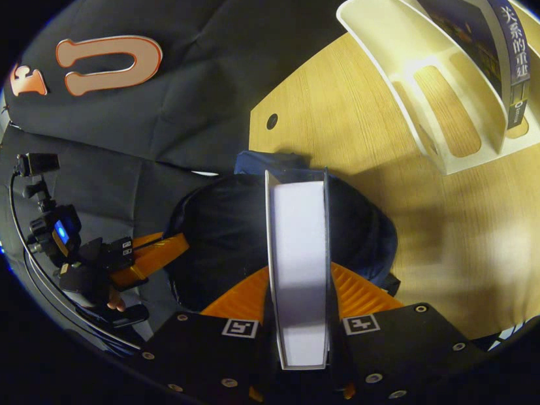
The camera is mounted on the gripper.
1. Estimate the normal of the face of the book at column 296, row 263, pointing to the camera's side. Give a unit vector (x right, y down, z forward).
[-0.18, -0.16, -0.97]
